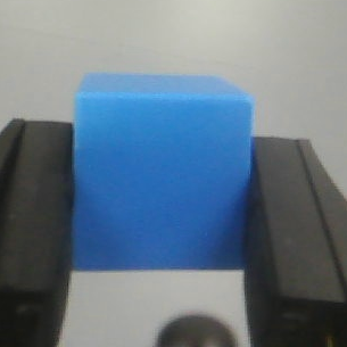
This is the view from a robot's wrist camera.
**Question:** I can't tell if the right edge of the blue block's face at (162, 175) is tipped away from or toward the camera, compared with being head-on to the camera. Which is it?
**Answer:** Away

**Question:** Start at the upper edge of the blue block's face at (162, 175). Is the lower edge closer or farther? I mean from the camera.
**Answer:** Farther

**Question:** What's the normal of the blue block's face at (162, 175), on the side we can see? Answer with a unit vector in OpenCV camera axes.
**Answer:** [0.21, 0.53, -0.82]

